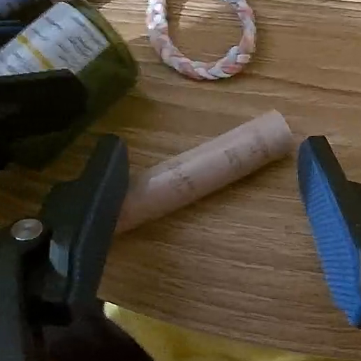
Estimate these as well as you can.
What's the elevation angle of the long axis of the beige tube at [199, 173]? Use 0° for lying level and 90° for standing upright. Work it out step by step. Ends: right [288, 125]; left [109, 216]
Axis, left to right (right, down, forward): x=0.89, y=-0.45, z=0.04
Up: x=-0.21, y=-0.39, z=-0.89
Result: 2 degrees
